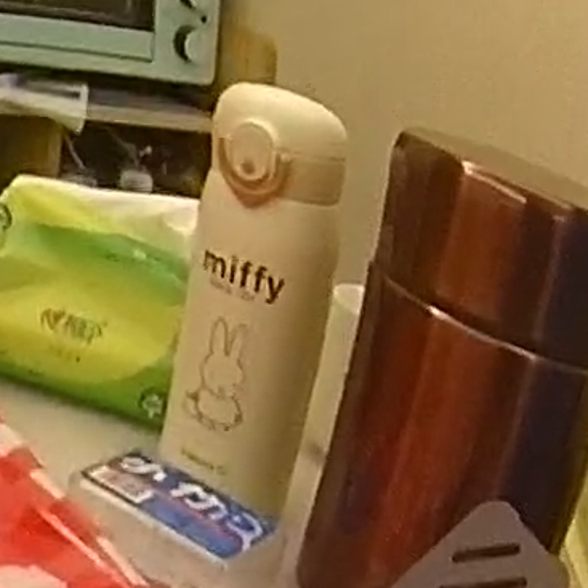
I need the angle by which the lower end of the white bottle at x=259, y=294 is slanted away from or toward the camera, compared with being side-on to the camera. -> 15 degrees away from the camera
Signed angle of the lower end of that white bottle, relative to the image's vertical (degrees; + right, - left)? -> -10
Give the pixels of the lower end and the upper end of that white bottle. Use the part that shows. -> x=216, y=497 and x=285, y=89
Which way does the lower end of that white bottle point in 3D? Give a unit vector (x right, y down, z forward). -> [-0.23, 0.94, 0.25]
